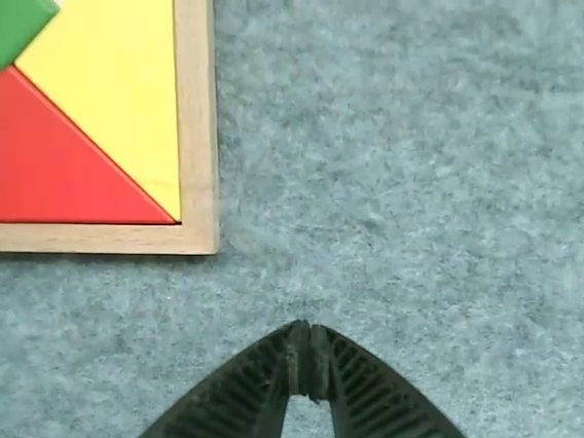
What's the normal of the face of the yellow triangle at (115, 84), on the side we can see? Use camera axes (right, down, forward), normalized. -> x=-0.06, y=0.11, z=-0.99
